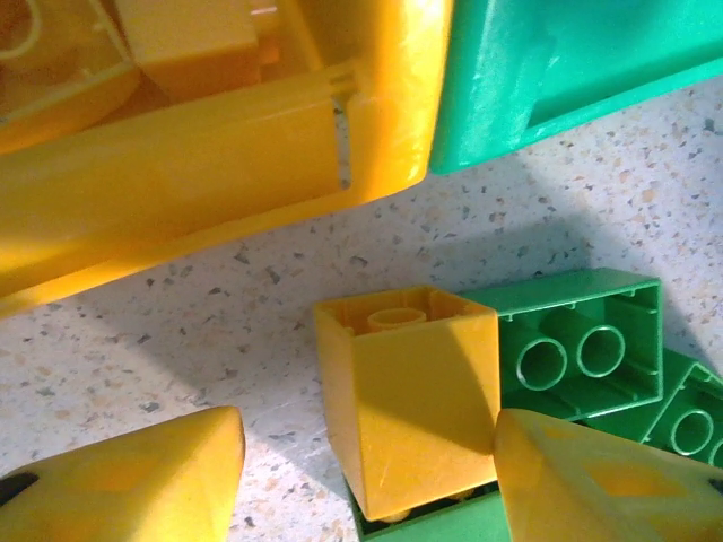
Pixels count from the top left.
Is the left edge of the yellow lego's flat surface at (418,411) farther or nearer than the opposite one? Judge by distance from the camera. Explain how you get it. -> Normal (right, down, forward): [0.24, 0.13, -0.96]
Result: nearer
